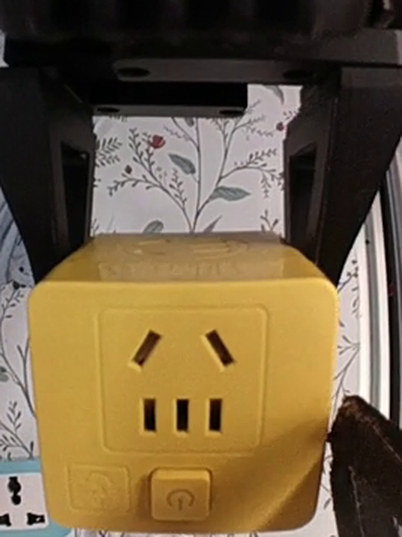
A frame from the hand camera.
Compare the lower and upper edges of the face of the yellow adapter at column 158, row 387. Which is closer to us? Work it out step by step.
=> Normal (right, down, forward): (0.01, 0.20, -0.98)
Result: The upper edge.
